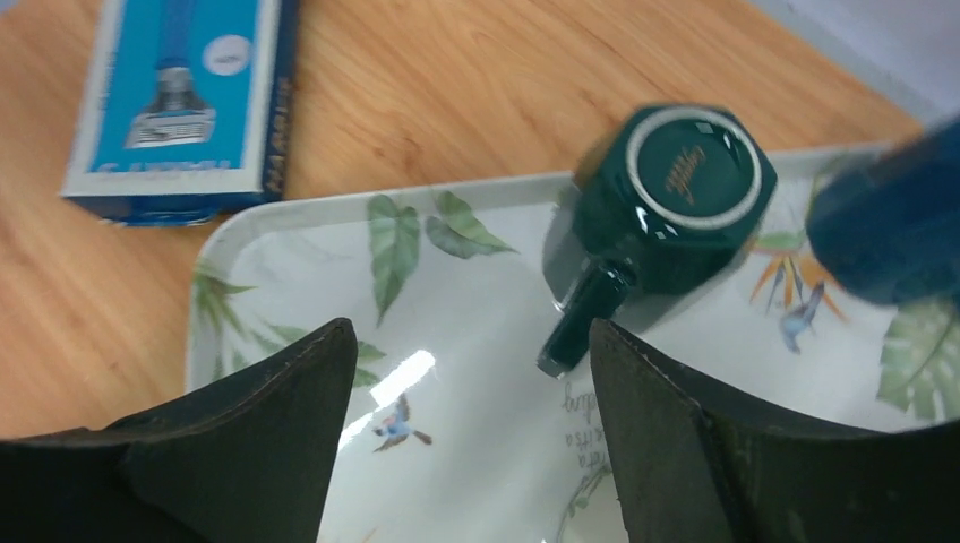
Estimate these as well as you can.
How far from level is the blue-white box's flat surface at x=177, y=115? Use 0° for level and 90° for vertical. 0 deg
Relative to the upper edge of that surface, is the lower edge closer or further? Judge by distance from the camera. closer
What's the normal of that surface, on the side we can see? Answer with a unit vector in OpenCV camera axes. x=-0.02, y=-0.26, z=-0.97
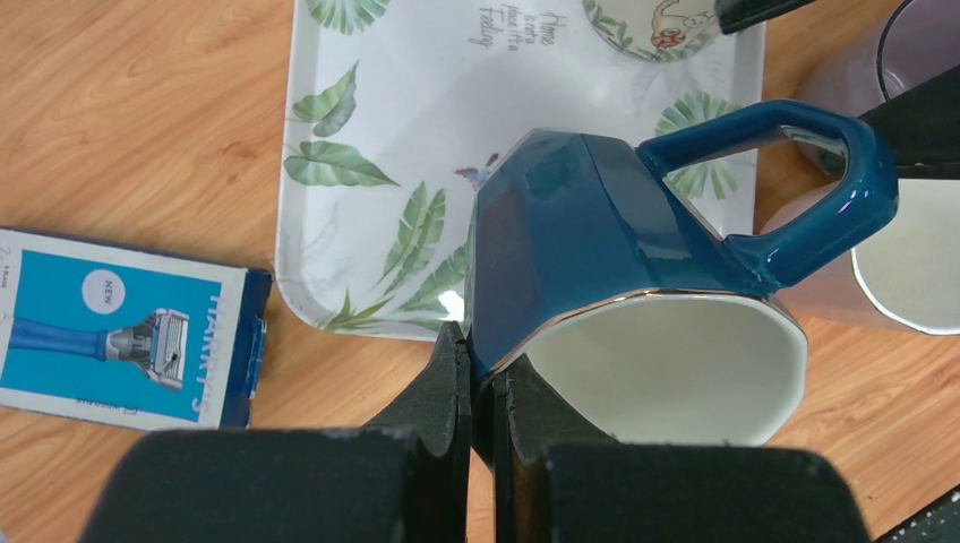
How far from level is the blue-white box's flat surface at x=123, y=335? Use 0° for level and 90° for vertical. 1 deg
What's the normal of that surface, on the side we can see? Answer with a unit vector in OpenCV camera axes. x=-0.05, y=-0.02, z=-1.00
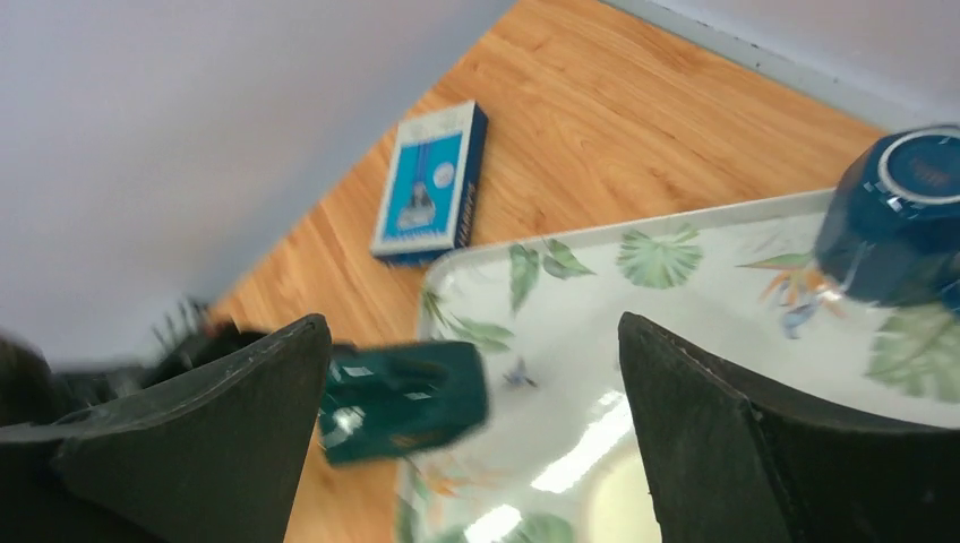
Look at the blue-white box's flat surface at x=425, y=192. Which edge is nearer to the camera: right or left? the right edge
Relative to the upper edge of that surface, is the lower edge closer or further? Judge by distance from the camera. closer
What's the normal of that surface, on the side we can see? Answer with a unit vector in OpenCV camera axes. x=-0.47, y=-0.37, z=-0.80
